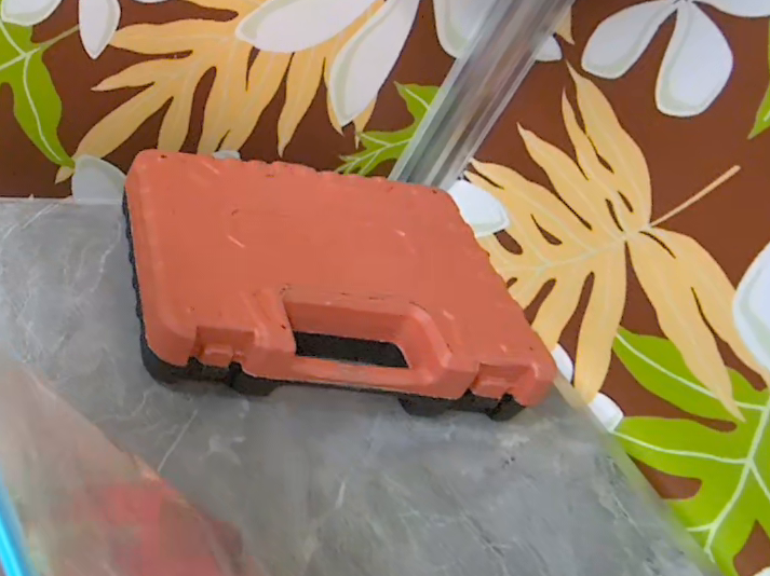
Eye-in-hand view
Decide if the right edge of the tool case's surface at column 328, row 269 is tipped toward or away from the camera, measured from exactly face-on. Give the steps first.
Normal (right, down, forward): [0.42, -0.70, -0.58]
Result: Away from the camera.
